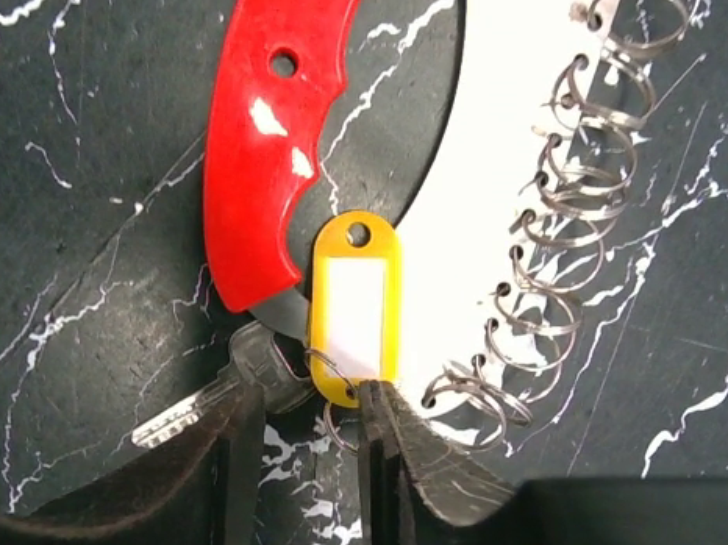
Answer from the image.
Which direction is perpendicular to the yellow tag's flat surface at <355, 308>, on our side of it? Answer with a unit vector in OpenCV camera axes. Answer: (0.14, 0.08, -0.99)
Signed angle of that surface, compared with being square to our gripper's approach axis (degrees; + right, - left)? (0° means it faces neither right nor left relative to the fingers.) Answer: 6
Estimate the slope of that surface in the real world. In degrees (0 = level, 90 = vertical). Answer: 4 degrees
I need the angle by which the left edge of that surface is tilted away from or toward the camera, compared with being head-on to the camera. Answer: Toward the camera by 8 degrees
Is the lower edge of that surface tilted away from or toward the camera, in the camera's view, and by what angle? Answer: Away from the camera by 8 degrees
